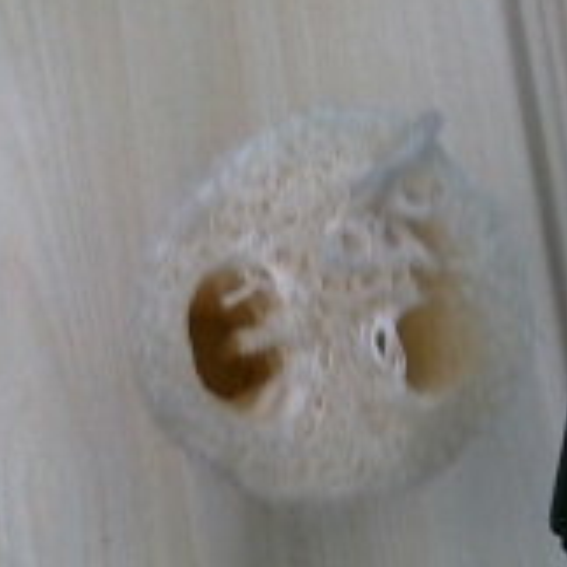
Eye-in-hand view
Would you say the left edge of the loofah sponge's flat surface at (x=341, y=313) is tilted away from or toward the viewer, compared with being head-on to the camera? Toward the viewer.
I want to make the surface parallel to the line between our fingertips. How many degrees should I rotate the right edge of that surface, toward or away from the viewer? Turn it 2° away from the viewer.
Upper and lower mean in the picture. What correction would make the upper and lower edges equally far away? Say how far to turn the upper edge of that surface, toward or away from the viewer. Turn it 4° away from the viewer.
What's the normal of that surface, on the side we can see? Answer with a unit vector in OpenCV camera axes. x=0.08, y=0.02, z=-1.00
